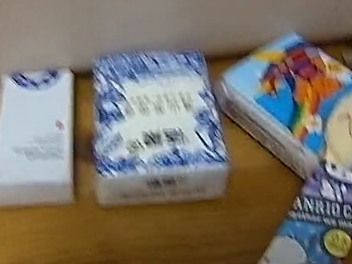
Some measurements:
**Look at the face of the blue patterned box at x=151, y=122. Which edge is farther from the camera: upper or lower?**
the upper edge

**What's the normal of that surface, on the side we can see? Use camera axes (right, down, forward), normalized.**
x=0.00, y=-0.65, z=-0.76

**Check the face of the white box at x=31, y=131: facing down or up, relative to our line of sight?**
up

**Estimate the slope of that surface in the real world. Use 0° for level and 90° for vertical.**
1 degree

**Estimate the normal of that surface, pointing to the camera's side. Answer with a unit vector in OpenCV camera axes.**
x=0.02, y=-0.67, z=-0.75

